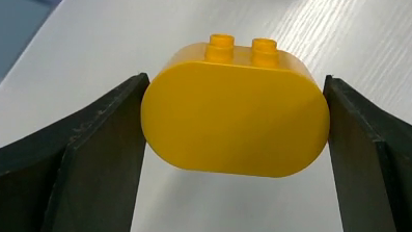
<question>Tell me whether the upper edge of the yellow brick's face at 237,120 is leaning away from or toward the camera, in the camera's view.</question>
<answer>toward</answer>
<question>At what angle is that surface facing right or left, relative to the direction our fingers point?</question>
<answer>left by 1 deg</answer>
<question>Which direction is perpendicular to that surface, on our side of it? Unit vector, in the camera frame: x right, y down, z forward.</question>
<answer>(-0.12, 0.37, -0.92)</answer>
